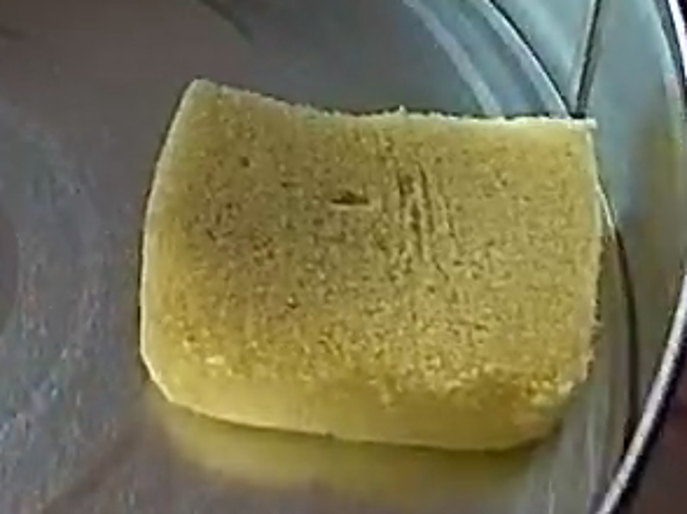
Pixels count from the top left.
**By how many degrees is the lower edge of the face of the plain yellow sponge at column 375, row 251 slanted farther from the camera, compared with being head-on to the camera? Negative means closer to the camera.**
-29

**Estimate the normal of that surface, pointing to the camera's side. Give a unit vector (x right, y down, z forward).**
[-0.04, -0.48, -0.88]

